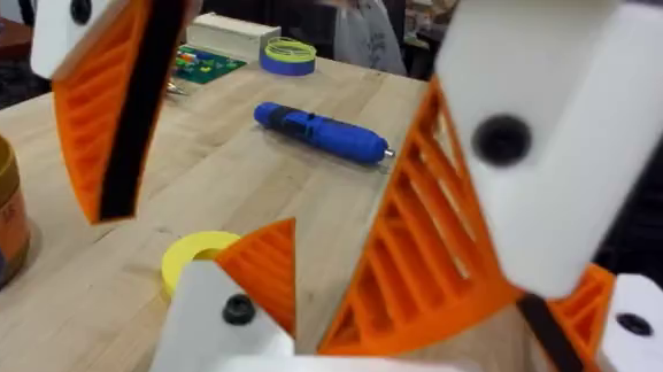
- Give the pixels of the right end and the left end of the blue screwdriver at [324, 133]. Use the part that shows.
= [393, 157] and [255, 108]
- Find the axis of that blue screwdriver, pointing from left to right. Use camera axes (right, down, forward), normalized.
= (0.87, 0.36, -0.33)
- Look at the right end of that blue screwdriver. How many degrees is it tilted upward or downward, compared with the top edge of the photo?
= 20 degrees down.
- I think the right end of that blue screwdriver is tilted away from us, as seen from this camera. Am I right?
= No.
